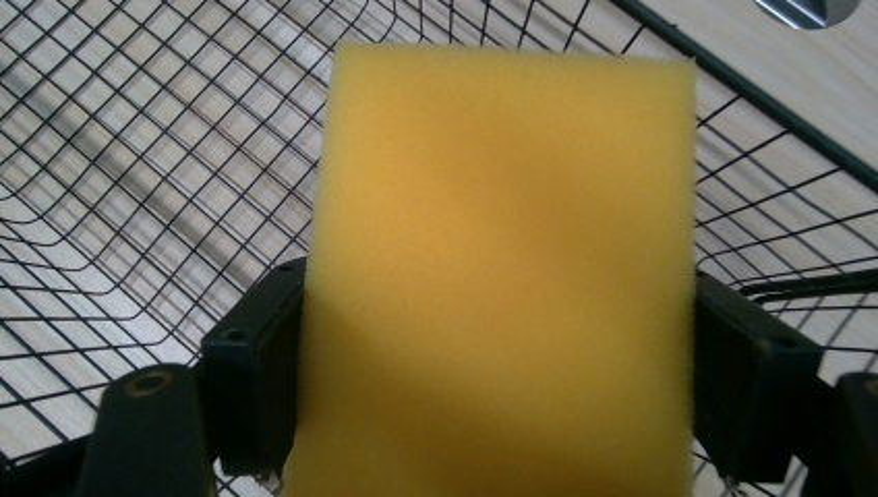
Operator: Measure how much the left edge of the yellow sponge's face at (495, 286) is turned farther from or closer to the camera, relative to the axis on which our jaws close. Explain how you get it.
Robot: Normal (right, down, forward): [-0.03, -0.05, -1.00]
Line between the fingertips: [1.00, 0.01, 0.01]
Result: 2° farther.
